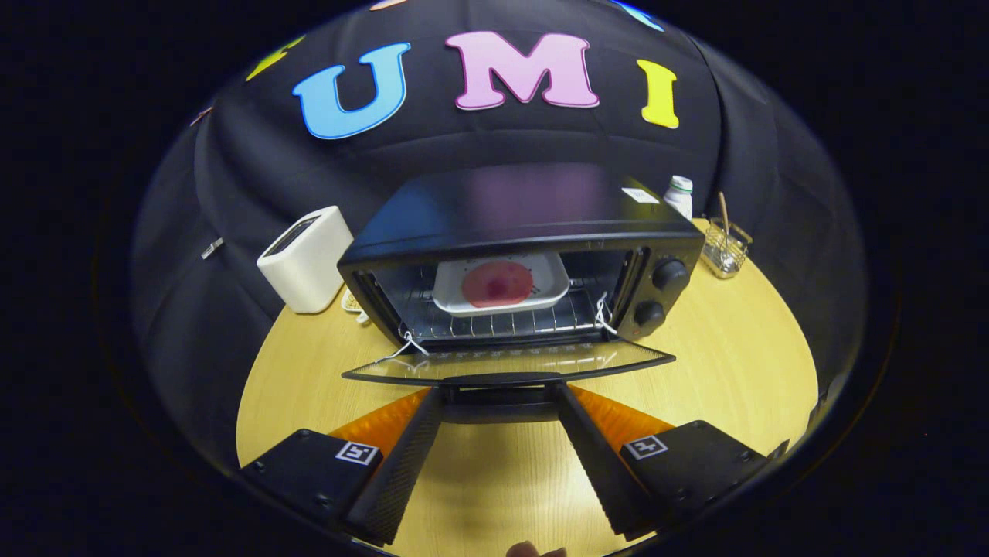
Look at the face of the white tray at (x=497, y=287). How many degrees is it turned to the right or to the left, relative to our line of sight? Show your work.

Normal (right, down, forward): [-0.07, -0.72, -0.69]
Result: left by 5 degrees

